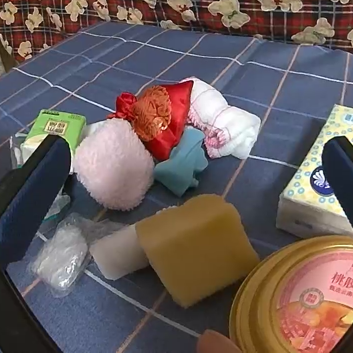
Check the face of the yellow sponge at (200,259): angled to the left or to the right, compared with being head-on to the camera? right
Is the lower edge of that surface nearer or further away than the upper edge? further away
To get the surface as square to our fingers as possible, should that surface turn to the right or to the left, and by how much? turn it left by 22°
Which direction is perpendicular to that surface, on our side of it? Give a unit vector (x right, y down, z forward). x=0.27, y=0.09, z=-0.96
